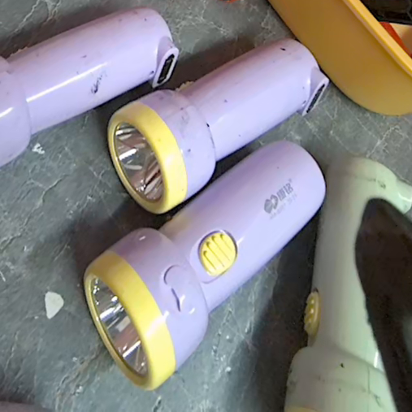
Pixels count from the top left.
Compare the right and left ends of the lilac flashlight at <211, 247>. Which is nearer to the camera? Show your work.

Ends: right <308, 153>; left <106, 348>
Axis, left to right (right, down, forward): (0.66, -0.52, 0.55)
Result: The left end.

